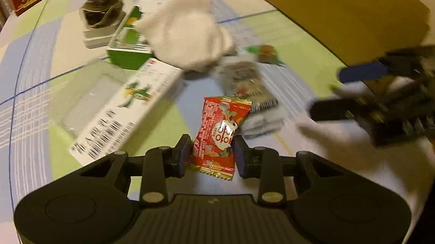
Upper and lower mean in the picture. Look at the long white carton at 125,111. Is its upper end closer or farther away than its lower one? Farther away
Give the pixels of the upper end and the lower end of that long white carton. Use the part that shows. 173,60 and 80,163
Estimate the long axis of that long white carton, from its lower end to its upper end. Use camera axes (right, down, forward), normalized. x=0.47, y=-0.75, z=0.47
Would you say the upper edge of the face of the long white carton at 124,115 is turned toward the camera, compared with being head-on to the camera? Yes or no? No
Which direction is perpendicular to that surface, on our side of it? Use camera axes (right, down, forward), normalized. x=0.08, y=-0.49, z=-0.87
